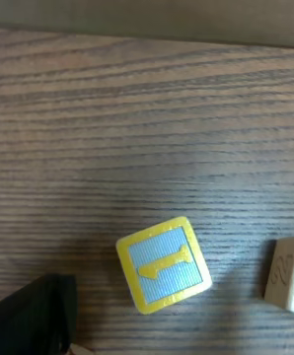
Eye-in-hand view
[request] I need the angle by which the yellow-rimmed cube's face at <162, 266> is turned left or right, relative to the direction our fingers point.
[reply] right by 5 degrees
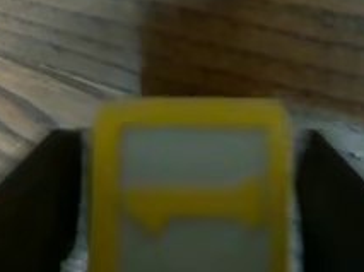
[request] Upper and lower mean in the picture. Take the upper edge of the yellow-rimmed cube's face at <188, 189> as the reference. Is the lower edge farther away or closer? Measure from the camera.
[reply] farther away
